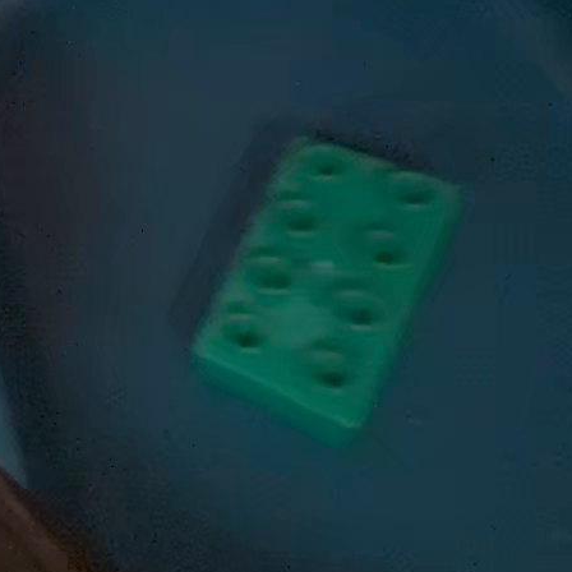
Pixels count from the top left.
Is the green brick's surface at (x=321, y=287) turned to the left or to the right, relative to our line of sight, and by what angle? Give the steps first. Normal (right, down, forward): [0.09, -0.37, -0.92]
Result: To the right by 7°.
